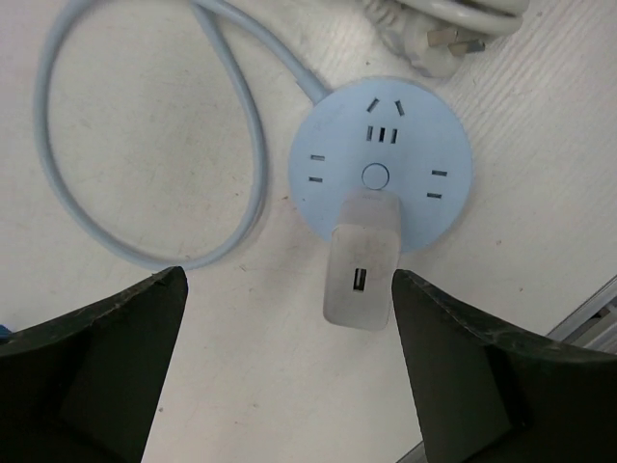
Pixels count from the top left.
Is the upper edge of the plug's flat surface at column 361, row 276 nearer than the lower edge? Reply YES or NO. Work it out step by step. Normal (right, down, forward): [-0.20, 0.37, -0.91]
Result: YES
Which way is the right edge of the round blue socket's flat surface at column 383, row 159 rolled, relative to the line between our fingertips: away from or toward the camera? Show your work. Normal (right, down, forward): [-0.19, 0.39, -0.90]
Line between the fingertips: [1.00, 0.00, 0.01]
Result: Toward the camera.
